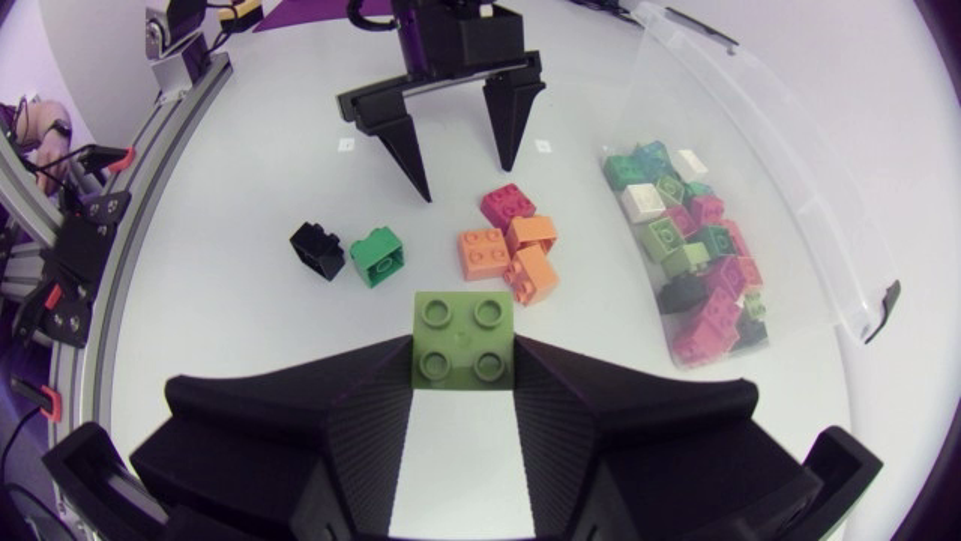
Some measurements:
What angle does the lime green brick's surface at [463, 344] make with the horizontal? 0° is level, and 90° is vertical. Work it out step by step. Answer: Normal (right, down, forward): (0.01, -0.24, -0.97)
Up: (0.15, -0.46, -0.88)
Result: 16 degrees
